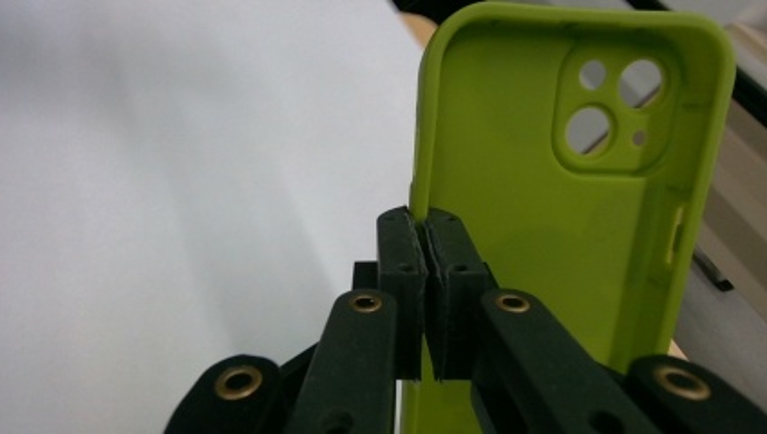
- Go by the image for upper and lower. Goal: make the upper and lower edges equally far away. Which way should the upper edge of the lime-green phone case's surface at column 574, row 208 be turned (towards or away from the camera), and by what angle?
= turn it away from the camera by 11°
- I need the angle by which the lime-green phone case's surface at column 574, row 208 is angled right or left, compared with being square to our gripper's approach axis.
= left by 6°
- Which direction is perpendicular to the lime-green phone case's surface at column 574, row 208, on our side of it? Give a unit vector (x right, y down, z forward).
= [-0.10, 0.20, -0.97]
